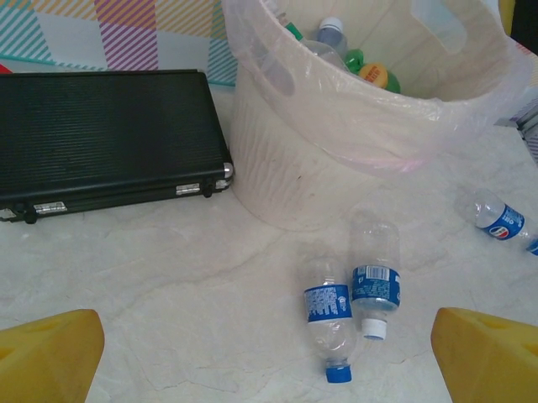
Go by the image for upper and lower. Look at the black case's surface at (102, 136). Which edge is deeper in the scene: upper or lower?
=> the upper edge
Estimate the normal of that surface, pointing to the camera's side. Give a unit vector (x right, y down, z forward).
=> (0.24, -0.46, -0.85)
